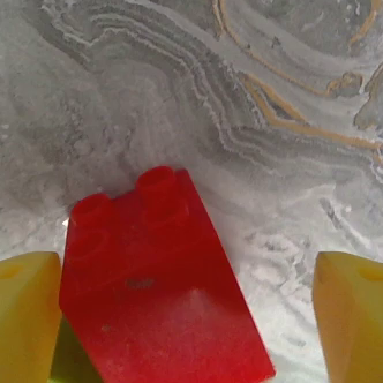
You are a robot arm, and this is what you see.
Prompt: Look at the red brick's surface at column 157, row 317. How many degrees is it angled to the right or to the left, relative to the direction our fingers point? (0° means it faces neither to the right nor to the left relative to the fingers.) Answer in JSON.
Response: {"direction": "right", "degrees": 11}

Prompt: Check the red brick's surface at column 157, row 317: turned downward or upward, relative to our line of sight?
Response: down

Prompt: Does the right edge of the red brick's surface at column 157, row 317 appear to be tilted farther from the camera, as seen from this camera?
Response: yes

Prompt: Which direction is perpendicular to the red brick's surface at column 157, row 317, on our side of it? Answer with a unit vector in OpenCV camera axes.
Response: (0.19, 0.41, -0.89)

